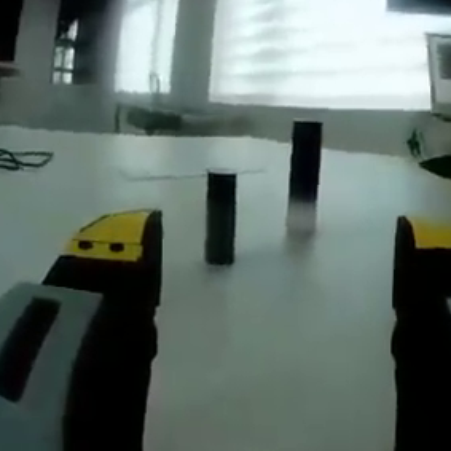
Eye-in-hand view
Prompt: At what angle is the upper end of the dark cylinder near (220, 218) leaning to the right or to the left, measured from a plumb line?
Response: 0 degrees

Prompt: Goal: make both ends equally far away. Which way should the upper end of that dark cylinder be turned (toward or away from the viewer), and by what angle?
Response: turn it away from the viewer by 18 degrees

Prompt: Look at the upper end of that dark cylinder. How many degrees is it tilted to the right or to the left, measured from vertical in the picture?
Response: right by 2 degrees

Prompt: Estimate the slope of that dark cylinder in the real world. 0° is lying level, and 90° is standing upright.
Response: 88 degrees

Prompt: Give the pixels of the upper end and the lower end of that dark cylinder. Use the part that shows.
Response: (222, 173) and (219, 264)

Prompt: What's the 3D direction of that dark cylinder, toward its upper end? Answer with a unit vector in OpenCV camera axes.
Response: [0.04, -0.95, -0.32]

